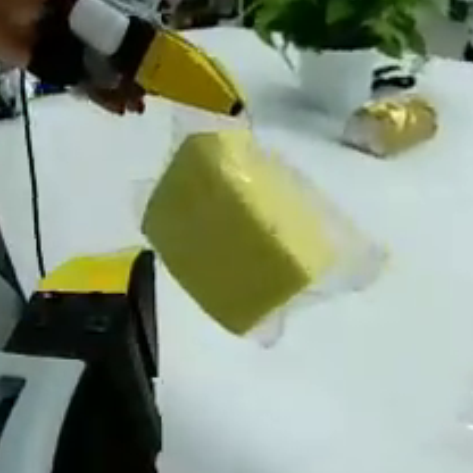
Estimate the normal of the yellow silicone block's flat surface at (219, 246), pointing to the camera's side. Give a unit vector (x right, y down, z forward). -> (-0.56, 0.14, -0.81)
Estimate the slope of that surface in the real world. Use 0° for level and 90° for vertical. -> 67 degrees
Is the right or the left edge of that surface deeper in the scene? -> left
